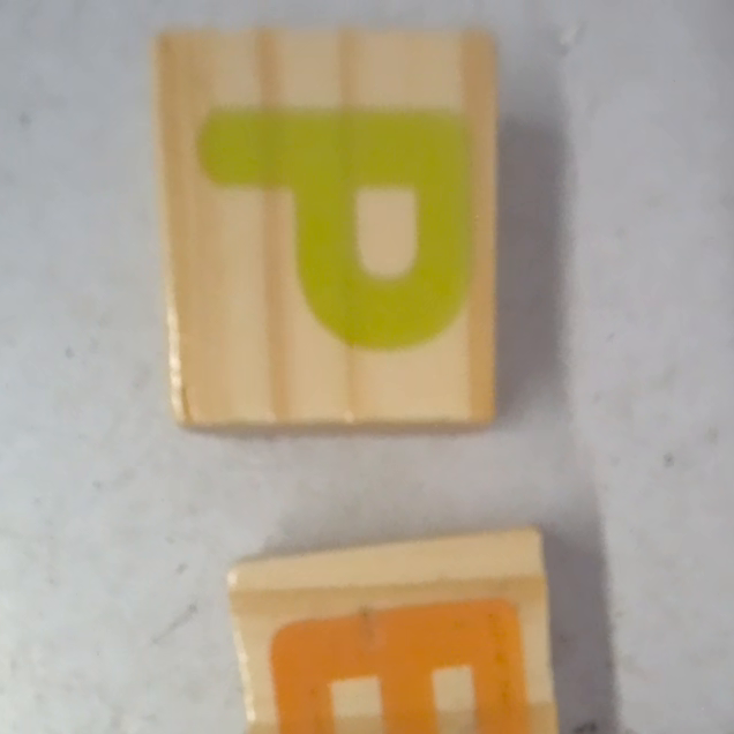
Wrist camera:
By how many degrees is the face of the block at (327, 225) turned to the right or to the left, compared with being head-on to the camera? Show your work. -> Normal (right, down, forward): [-0.06, -0.19, -0.98]
Result: 6 degrees left
